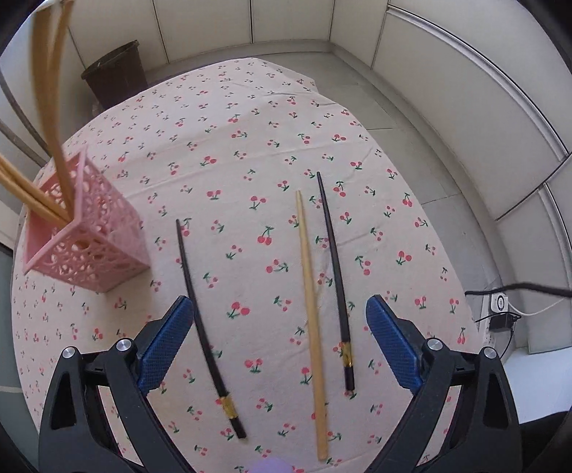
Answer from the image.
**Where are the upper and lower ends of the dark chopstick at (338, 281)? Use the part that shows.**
(318, 171) and (350, 391)

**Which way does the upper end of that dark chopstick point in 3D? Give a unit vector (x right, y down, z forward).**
[-0.09, -0.92, 0.38]

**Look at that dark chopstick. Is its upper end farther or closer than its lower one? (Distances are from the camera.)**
Farther

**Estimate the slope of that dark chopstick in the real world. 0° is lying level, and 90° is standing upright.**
0 degrees

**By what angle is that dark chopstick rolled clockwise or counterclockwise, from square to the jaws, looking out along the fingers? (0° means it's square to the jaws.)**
6 degrees counterclockwise

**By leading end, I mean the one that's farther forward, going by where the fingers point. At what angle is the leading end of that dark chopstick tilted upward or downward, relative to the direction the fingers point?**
52 degrees upward

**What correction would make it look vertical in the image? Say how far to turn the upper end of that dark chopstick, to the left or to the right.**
Turn it 8 degrees to the right

